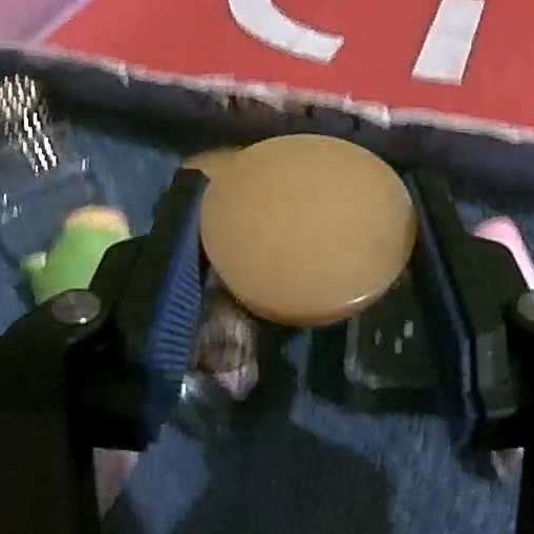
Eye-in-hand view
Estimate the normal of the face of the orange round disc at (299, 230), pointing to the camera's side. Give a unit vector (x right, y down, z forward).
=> [-0.03, -0.39, -0.92]
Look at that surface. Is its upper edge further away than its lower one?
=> yes
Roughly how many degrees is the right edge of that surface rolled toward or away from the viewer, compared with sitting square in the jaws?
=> away from the viewer by 1 degree
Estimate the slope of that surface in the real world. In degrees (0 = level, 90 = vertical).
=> 12 degrees
